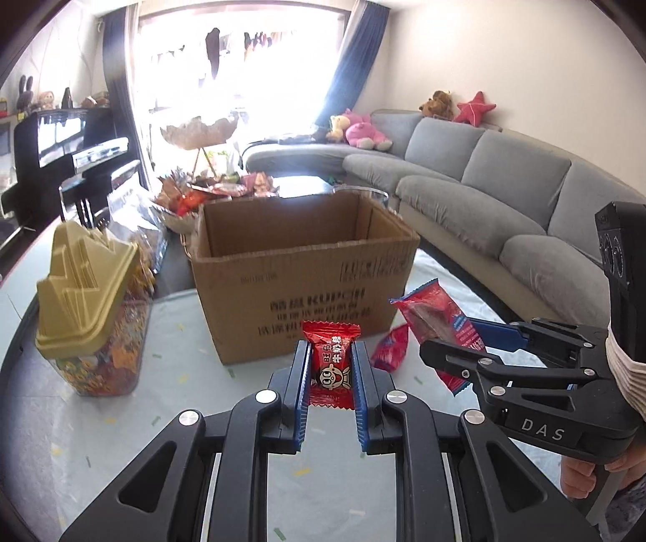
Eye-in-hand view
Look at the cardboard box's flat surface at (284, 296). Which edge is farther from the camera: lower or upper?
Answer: The lower edge.
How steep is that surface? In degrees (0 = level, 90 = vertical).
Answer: 88 degrees.
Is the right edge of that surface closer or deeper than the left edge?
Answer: Deeper.
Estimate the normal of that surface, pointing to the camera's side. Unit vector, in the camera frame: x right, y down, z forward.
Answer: x=0.31, y=0.57, z=-0.76
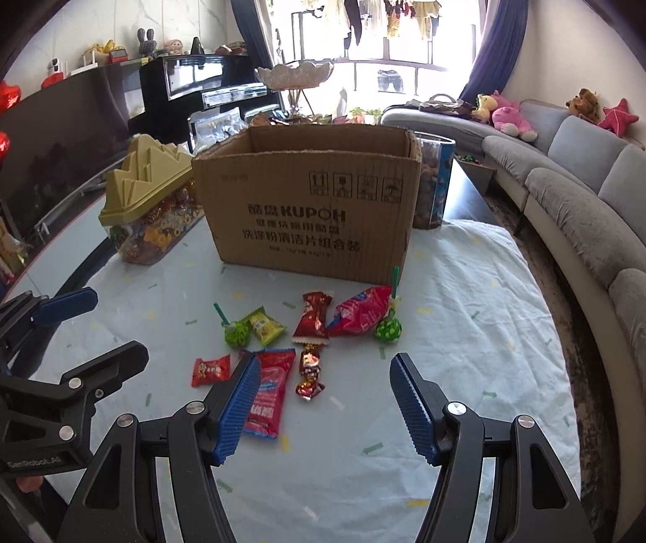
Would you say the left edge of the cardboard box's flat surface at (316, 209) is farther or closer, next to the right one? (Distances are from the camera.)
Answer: Farther.
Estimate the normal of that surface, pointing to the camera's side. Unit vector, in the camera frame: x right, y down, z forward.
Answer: x=-0.25, y=0.68, z=-0.69
